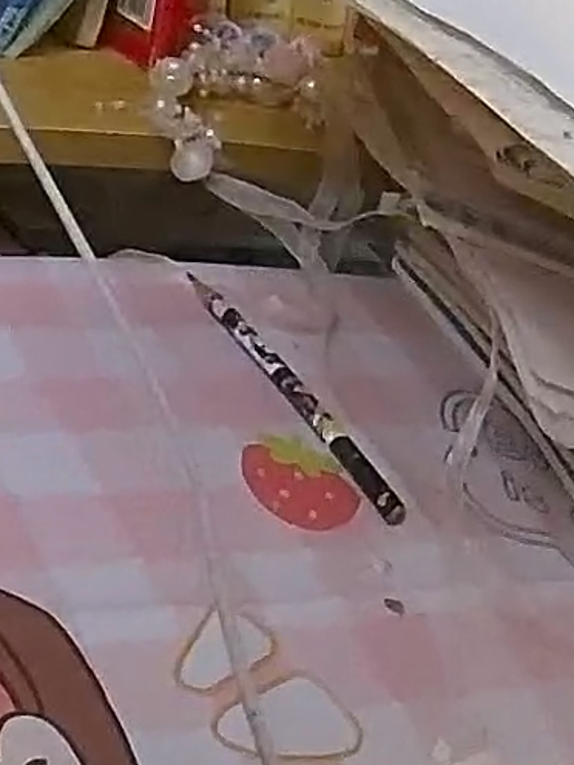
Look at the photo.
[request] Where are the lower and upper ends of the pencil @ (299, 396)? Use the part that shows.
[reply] (401, 522) and (189, 277)
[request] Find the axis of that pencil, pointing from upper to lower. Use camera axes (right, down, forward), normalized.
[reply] [0.53, 0.57, -0.63]
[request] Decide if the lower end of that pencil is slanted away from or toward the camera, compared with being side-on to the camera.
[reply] Toward
